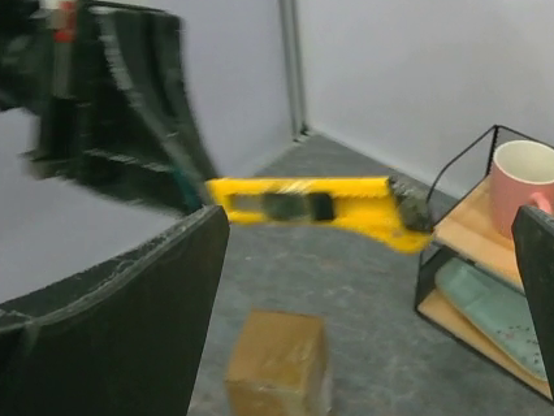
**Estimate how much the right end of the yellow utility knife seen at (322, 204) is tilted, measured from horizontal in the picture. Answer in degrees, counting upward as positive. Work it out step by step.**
Ends: right (434, 211); left (206, 197)
Result: -4

